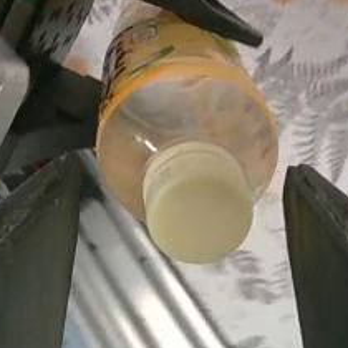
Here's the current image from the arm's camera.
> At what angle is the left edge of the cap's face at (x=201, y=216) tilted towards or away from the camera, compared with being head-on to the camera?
towards by 5°
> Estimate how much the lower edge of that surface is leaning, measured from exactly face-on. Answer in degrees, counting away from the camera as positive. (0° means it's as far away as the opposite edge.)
26
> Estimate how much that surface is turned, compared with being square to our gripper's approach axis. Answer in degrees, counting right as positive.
4
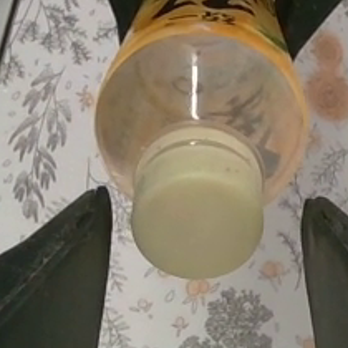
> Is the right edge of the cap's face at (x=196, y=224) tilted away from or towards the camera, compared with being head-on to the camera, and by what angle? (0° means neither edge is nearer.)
0°
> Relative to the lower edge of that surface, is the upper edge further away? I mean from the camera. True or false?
false
